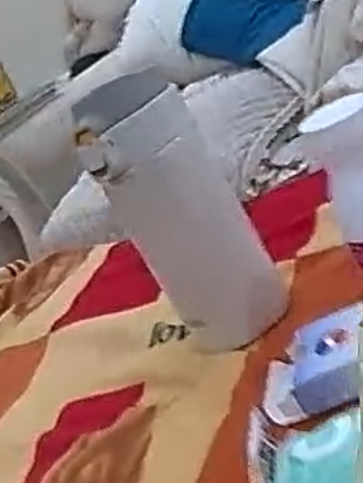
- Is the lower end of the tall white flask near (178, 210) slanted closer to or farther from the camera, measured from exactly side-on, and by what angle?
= 15 degrees farther.
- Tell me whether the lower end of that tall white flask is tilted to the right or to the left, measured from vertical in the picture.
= Right.
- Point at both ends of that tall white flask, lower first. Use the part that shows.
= (257, 337) and (105, 81)
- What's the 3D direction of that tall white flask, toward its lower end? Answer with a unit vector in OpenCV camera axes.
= (0.53, 0.80, 0.29)
